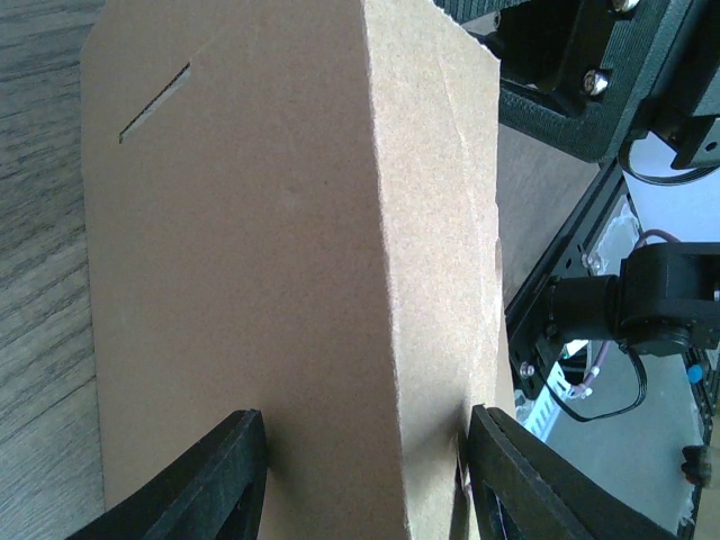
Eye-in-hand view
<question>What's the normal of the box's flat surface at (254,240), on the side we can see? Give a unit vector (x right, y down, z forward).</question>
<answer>x=-0.70, y=0.05, z=-0.71</answer>
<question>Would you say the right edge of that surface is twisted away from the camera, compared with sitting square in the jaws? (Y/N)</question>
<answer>N</answer>
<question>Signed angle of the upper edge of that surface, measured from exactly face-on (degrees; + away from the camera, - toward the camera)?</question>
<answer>0</answer>
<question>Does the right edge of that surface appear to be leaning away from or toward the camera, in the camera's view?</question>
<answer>toward</answer>
